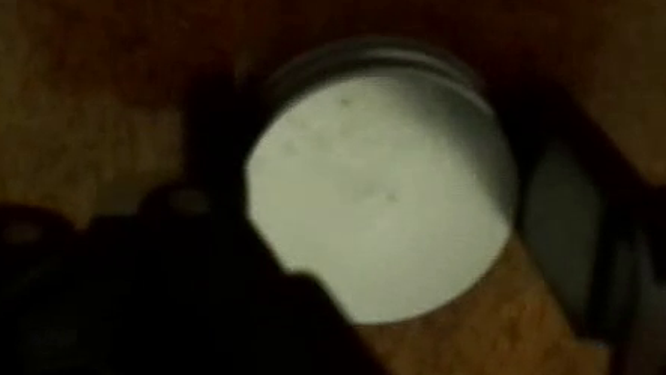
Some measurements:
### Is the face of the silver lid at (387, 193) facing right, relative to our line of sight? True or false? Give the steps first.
Normal (right, down, forward): x=0.14, y=0.41, z=-0.90
Result: True

